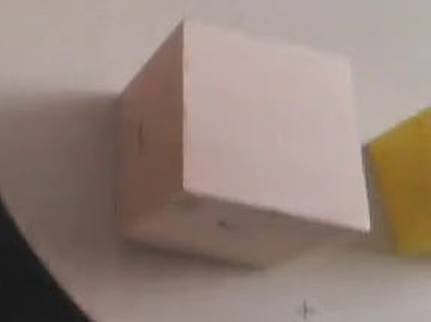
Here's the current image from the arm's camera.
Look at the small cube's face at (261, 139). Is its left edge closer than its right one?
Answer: Yes
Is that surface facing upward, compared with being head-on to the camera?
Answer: Yes
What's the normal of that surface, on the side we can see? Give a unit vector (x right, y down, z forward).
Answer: x=0.45, y=-0.35, z=-0.82
